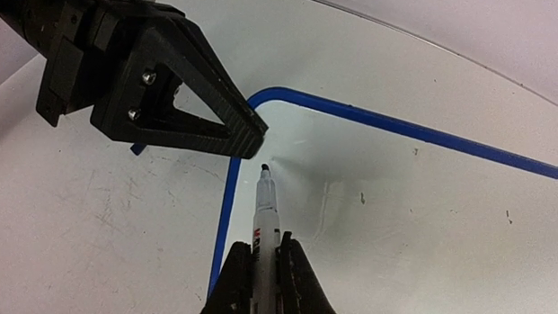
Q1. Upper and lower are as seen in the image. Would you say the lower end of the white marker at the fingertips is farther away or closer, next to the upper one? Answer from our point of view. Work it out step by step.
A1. Ends: lower (x=263, y=313); upper (x=267, y=165)
Axis, upper to lower (right, down, forward): [0.02, 0.50, -0.87]
Result: Closer

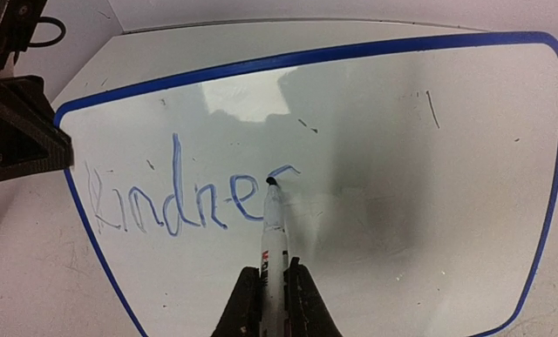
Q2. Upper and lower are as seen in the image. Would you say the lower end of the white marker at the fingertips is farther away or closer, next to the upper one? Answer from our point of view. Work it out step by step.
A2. Ends: lower (x=274, y=336); upper (x=274, y=177)
Axis, upper to lower (right, down, forward): [0.01, 0.35, -0.94]
Result: Closer

